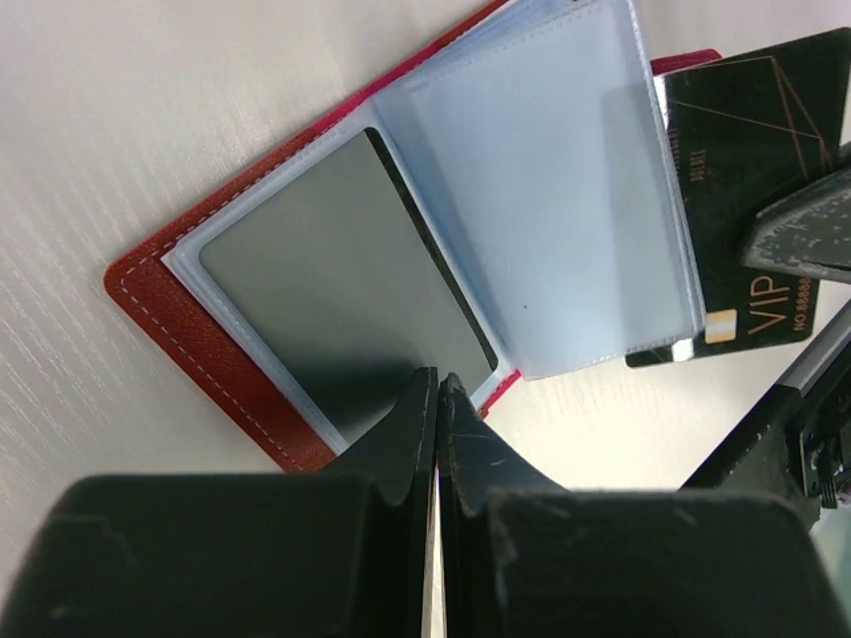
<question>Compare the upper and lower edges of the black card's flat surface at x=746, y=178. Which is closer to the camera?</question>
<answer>The upper edge</answer>
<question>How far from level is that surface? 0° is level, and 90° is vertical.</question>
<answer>44 degrees</answer>
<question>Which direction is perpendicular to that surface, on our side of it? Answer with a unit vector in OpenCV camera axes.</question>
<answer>(-0.12, 0.52, -0.85)</answer>
